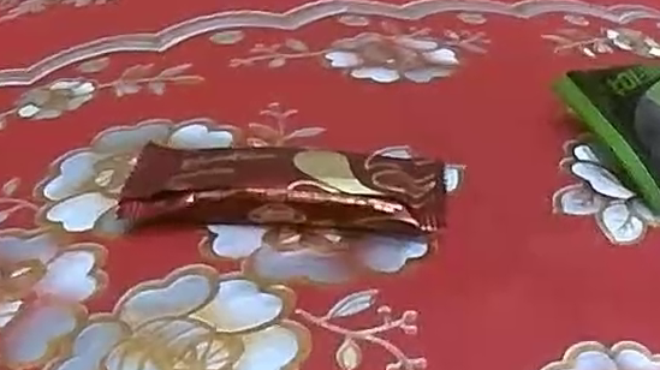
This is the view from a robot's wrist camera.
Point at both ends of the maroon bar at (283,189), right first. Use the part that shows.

(448,203) and (118,188)

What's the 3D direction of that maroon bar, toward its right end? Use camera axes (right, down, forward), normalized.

(0.99, 0.07, -0.10)

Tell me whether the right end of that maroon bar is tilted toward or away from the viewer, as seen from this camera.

toward

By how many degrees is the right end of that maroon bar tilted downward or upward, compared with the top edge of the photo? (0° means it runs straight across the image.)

3° down

